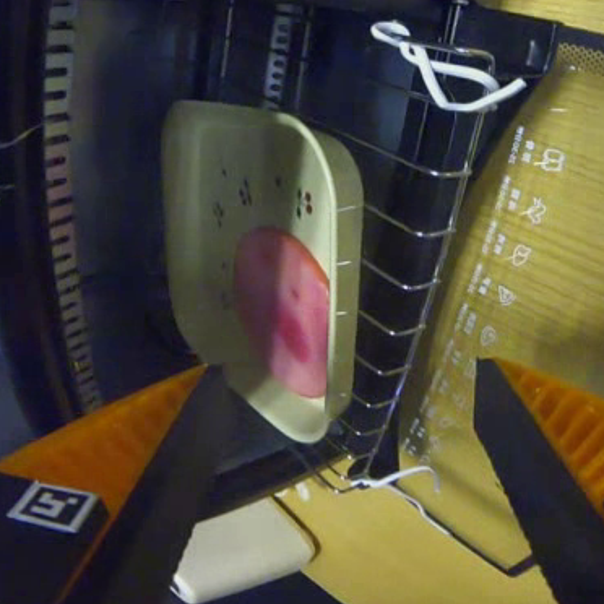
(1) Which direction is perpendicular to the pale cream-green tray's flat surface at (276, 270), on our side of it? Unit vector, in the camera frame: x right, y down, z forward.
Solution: [-0.83, 0.26, -0.50]
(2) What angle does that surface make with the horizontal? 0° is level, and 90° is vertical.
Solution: 5°
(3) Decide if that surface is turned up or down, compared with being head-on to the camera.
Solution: Down
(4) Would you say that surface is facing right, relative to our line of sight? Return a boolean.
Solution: False
